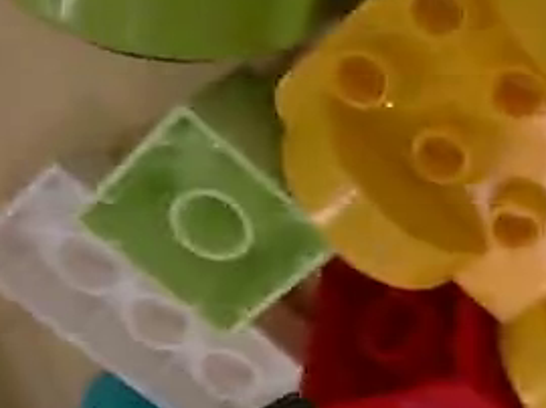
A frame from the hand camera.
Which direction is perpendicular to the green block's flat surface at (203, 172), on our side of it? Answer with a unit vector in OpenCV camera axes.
x=-0.43, y=0.47, z=-0.77
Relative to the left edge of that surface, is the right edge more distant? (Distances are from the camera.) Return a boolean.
False
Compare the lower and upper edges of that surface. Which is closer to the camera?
Upper
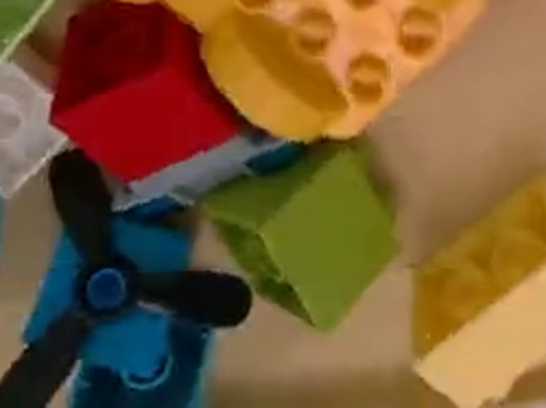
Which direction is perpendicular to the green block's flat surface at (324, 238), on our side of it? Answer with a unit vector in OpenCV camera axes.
x=0.51, y=0.24, z=-0.82
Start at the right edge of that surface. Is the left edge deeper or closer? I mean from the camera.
Closer
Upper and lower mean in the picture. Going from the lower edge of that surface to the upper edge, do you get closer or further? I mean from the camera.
Closer
